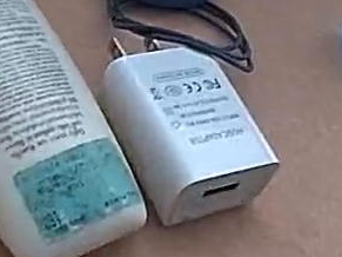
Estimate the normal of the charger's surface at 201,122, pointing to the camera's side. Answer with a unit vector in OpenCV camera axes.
(0.31, -0.60, -0.74)
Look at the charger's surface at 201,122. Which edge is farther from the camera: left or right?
Right
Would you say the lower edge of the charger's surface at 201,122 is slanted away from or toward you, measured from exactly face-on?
Toward
